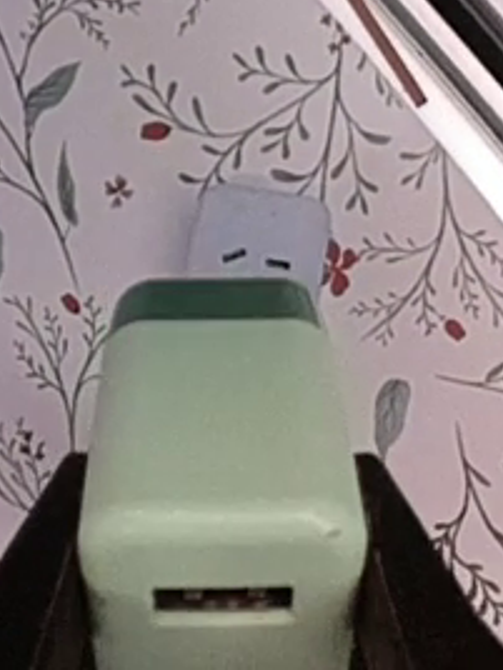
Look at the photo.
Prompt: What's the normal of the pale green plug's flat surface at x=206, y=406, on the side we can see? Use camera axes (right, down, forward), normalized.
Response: x=-0.03, y=-0.81, z=-0.58

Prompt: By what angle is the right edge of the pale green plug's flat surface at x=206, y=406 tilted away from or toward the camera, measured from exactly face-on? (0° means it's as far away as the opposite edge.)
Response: 5° toward

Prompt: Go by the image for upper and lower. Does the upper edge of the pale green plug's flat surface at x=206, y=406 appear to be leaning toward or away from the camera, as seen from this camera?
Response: Away

